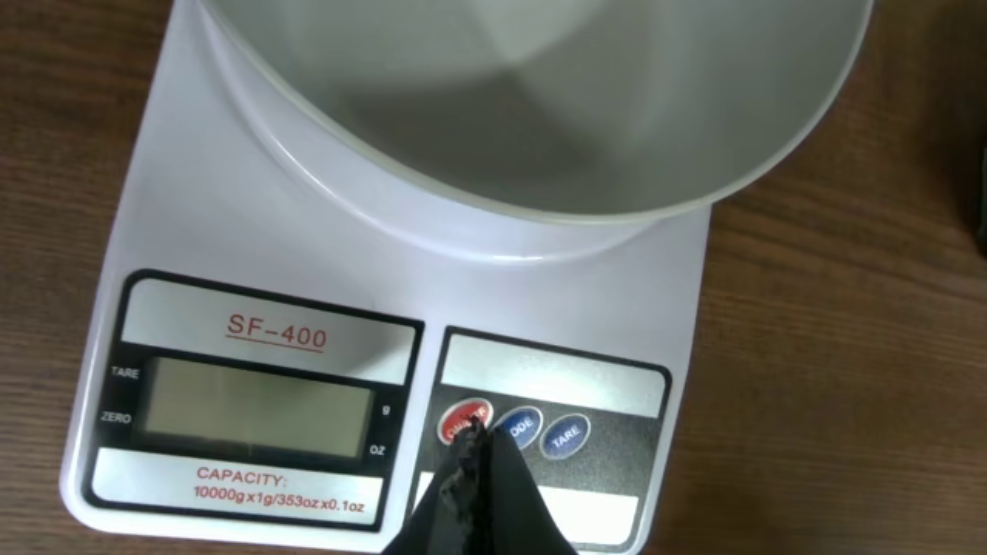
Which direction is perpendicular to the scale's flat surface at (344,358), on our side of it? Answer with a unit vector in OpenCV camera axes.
(0.23, 0.04, -0.97)
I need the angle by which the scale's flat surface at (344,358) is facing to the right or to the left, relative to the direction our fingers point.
right by 15°
